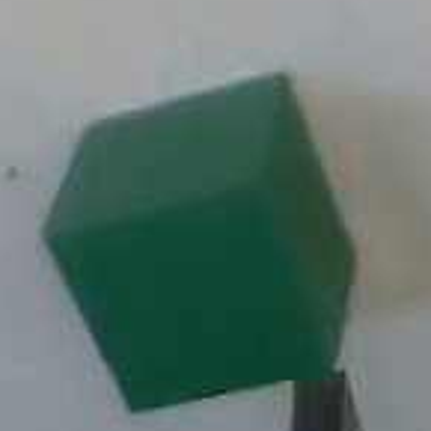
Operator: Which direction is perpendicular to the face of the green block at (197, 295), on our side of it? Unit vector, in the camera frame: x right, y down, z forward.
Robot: x=-0.17, y=0.49, z=-0.85
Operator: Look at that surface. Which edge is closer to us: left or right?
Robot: the right edge
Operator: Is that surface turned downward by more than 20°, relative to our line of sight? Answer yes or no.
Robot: yes
